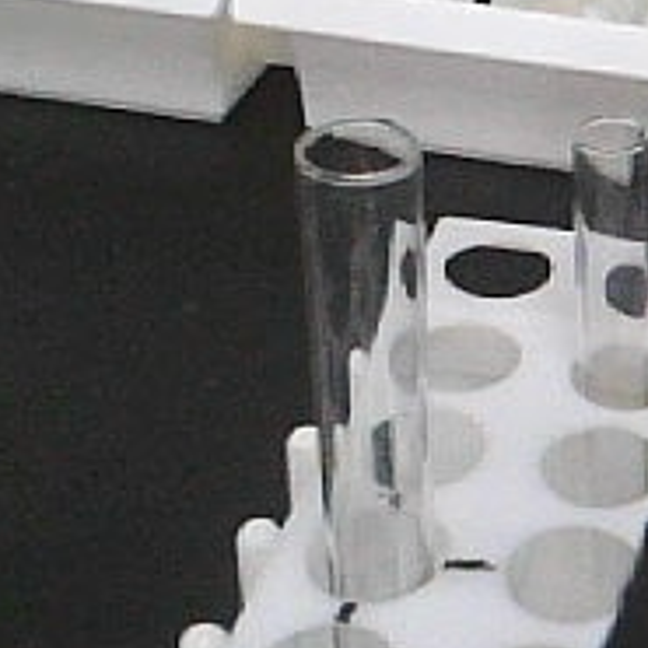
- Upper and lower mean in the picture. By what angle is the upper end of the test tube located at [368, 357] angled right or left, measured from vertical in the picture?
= 2 degrees left.
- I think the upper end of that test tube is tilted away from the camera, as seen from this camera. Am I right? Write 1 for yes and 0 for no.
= 0
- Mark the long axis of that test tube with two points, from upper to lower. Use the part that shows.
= [358, 120] and [376, 600]
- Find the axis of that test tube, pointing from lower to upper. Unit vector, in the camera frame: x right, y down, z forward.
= x=-0.05, y=-0.79, z=-0.60
